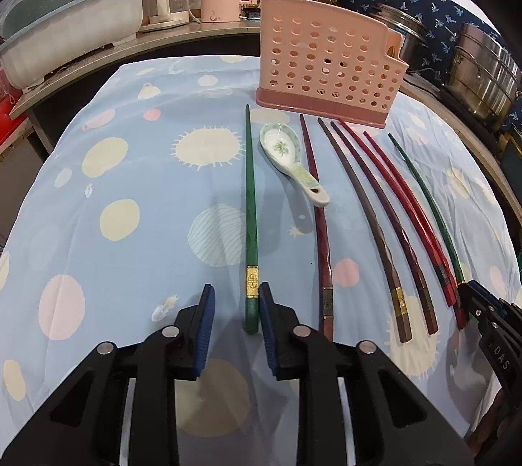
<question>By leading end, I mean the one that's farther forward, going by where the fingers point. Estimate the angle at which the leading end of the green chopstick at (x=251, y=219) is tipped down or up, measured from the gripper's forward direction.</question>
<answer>44° up</answer>
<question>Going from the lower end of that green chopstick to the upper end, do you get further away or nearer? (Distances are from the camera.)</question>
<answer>further away</answer>
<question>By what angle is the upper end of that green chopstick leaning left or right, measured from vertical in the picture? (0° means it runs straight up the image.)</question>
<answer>1° left</answer>
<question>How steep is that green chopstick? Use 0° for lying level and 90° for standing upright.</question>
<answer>1°</answer>
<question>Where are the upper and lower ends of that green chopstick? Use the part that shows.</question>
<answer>(x=246, y=104) and (x=252, y=334)</answer>
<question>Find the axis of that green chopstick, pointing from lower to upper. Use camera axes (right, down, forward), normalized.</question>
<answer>[-0.04, -0.86, 0.52]</answer>
